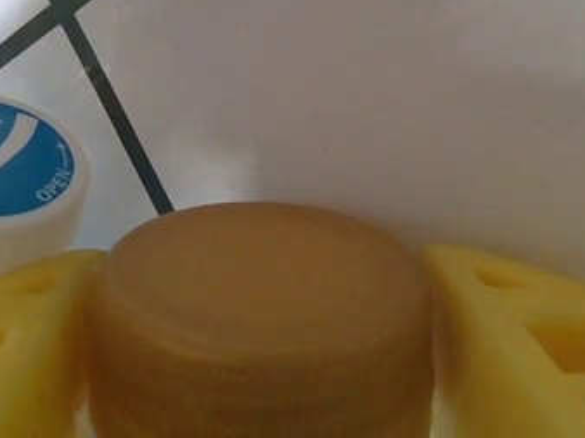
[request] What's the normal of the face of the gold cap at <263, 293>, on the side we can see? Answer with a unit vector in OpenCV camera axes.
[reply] [0.02, -0.88, -0.48]
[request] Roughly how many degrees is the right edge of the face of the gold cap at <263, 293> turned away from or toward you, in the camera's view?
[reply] 1° away from me
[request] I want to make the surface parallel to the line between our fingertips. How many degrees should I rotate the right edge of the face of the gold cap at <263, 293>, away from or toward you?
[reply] Turn it 1° toward me
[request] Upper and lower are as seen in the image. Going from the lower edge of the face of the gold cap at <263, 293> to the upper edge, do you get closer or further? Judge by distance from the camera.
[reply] Further
